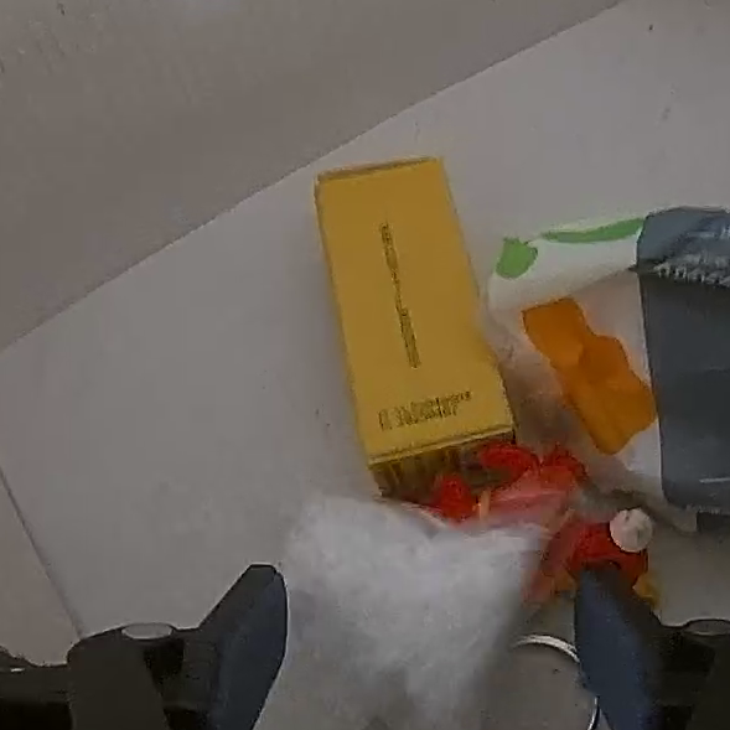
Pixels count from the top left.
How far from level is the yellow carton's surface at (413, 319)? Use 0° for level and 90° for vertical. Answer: 0°
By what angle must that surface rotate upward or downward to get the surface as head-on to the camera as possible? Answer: turn it 29° down
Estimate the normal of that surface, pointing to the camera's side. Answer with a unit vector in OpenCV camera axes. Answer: [-0.15, -0.43, -0.89]
